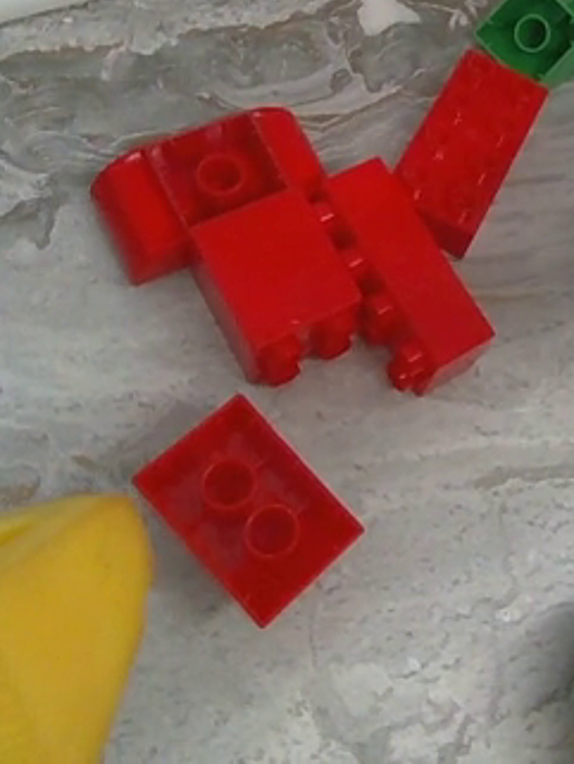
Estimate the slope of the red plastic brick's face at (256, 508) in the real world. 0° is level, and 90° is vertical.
5 degrees.
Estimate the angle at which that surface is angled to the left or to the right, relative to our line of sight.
To the left by 4 degrees.
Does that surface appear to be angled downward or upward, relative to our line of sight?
Upward.
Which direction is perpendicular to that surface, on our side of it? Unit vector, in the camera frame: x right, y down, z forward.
x=-0.05, y=-0.30, z=-0.95
